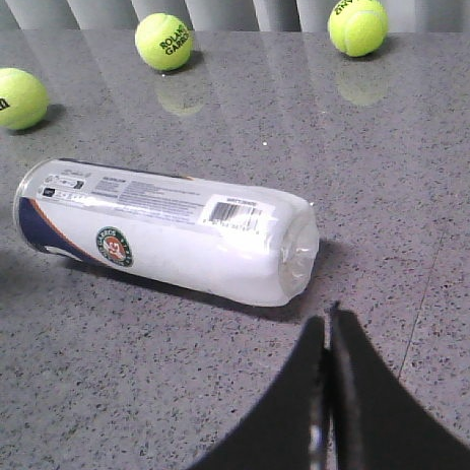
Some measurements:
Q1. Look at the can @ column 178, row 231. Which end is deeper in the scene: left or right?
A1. the left end

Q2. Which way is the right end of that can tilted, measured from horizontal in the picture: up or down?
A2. down

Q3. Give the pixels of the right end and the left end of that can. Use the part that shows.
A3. column 315, row 261 and column 15, row 195

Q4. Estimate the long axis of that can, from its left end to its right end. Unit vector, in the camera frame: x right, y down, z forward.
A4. [0.85, 0.19, -0.50]

